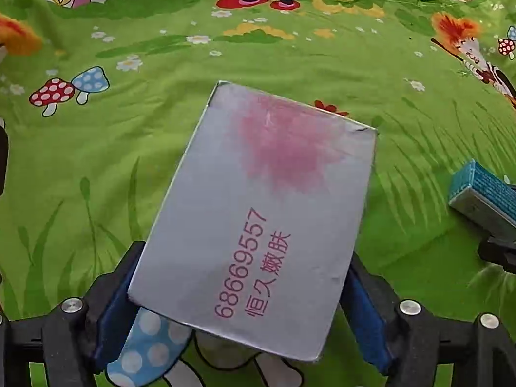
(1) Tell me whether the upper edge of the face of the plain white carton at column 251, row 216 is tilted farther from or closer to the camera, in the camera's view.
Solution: Farther from the camera.
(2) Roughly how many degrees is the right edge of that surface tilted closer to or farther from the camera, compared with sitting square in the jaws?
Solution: Farther from the camera by 1°.
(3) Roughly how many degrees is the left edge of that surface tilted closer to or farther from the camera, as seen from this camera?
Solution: Closer to the camera by 4°.
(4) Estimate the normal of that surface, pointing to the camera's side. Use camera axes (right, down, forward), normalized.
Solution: (0.08, -0.23, -0.97)
